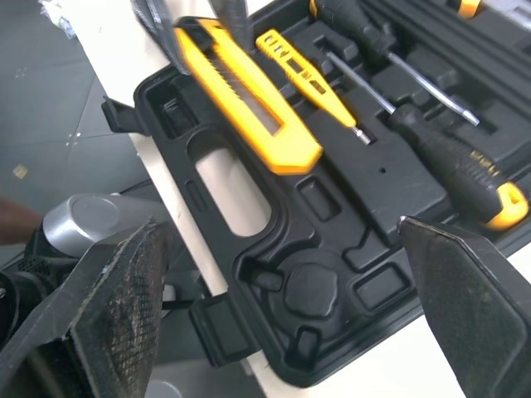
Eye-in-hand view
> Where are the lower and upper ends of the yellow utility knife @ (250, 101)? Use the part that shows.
(308, 172) and (184, 20)
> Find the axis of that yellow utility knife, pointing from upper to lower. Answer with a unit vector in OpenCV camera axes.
(0.47, 0.71, -0.52)
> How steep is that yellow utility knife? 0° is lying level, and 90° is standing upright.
2 degrees.
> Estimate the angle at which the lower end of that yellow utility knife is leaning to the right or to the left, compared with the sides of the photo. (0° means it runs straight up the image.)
39 degrees to the right.
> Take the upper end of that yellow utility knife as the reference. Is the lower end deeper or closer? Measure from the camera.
Closer.
